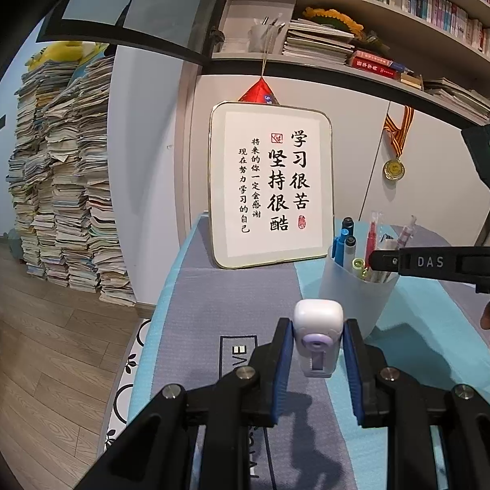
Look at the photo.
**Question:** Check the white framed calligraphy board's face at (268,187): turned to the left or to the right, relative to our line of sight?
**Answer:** right

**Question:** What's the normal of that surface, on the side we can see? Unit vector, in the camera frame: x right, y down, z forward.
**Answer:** x=0.21, y=0.10, z=-0.97

